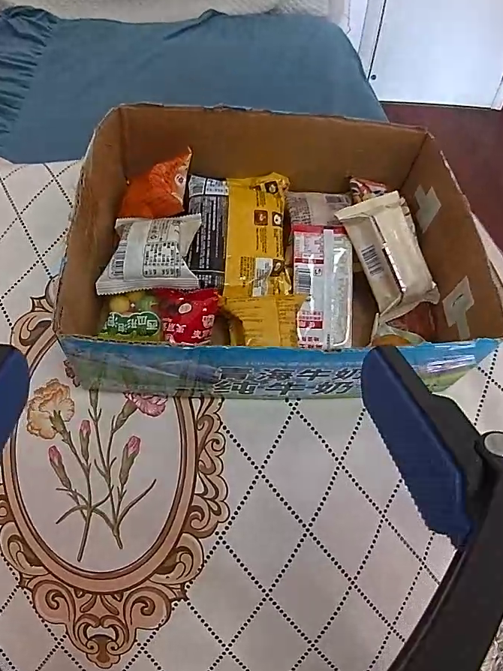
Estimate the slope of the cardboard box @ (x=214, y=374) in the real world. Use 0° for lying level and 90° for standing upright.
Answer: 5°
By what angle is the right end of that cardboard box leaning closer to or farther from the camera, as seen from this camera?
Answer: Farther by 5°
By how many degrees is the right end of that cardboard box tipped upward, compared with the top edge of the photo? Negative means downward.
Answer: -3
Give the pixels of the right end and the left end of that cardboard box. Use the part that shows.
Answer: (x=370, y=375) and (x=58, y=361)
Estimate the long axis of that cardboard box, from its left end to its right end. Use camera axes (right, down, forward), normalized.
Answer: [0.99, 0.05, 0.16]
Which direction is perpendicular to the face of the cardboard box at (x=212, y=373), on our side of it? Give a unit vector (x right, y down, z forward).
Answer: [0.02, 0.91, -0.41]
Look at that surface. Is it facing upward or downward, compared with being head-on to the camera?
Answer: Down
